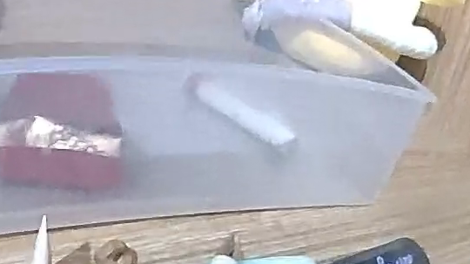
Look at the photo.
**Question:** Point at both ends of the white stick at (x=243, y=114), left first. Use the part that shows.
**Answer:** (x=193, y=85) and (x=292, y=145)

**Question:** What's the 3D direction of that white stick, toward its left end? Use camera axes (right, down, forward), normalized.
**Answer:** [-0.62, -0.33, -0.71]

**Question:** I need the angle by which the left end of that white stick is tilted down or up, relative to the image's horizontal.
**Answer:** Up by 31 deg

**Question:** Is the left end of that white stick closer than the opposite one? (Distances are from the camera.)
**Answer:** Yes

